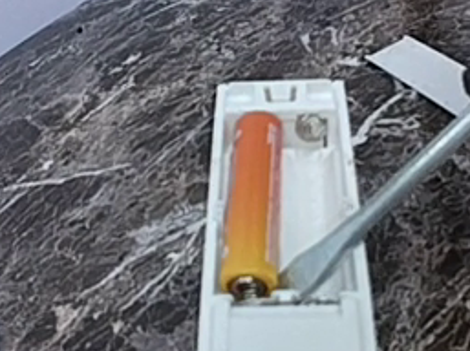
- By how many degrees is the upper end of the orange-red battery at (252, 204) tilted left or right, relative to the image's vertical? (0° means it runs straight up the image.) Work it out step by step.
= Ends: upper (260, 112); lower (245, 297)
Result: 5 degrees right
